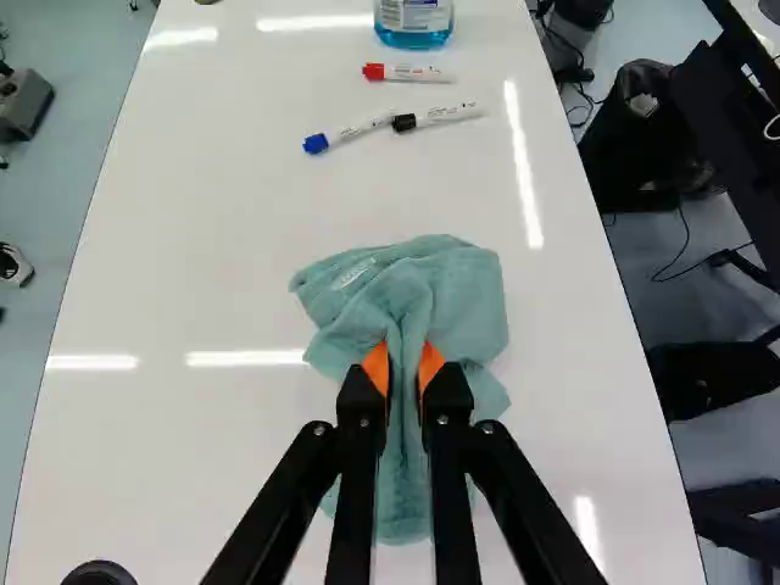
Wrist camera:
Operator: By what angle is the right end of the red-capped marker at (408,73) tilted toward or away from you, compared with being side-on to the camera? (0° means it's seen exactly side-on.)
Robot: toward me by 2 degrees
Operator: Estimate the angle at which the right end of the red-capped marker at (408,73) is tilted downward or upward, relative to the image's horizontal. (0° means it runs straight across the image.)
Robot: downward by 4 degrees
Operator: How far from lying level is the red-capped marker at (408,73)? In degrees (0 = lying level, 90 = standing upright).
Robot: 2 degrees
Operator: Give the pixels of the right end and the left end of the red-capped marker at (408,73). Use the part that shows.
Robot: (453,76) and (362,70)
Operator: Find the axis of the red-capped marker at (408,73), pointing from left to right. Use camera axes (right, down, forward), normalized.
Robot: [1.00, 0.07, -0.05]
